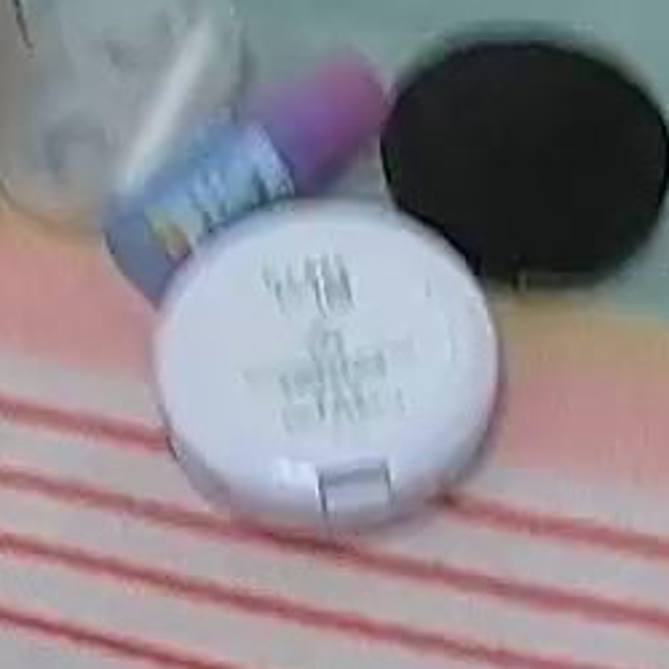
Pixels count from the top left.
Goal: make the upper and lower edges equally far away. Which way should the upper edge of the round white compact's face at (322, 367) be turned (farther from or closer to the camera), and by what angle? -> Turn it closer to the camera by 27°.
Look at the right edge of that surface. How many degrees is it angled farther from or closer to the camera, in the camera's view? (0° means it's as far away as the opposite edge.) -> Closer to the camera by 3°.
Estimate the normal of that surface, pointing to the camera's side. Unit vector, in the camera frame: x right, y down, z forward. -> [-0.04, -0.48, -0.88]
